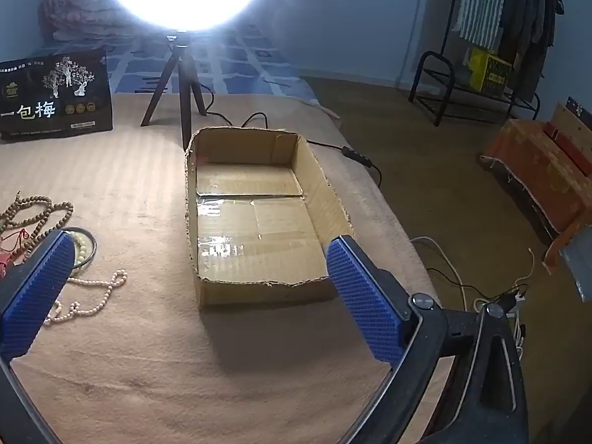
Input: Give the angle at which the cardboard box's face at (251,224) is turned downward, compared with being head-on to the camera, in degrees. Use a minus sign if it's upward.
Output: -42
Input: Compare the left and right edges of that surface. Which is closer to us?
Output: left
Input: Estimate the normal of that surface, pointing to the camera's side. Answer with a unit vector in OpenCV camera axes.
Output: (0.25, -0.67, -0.70)
